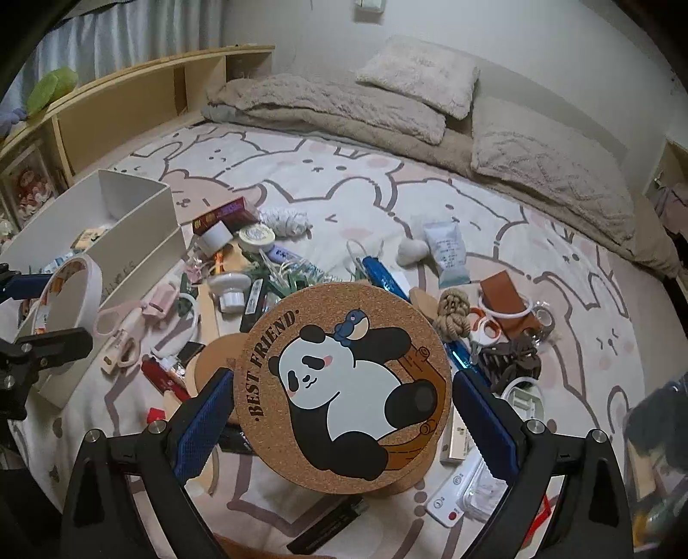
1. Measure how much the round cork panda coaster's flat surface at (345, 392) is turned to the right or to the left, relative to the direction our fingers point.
Right by 3°.
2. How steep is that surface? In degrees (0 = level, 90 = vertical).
23°.
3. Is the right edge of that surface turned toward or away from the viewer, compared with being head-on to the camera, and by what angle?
Away by 3°.
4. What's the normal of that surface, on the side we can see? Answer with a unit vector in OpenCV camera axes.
x=0.04, y=-0.34, z=-0.94
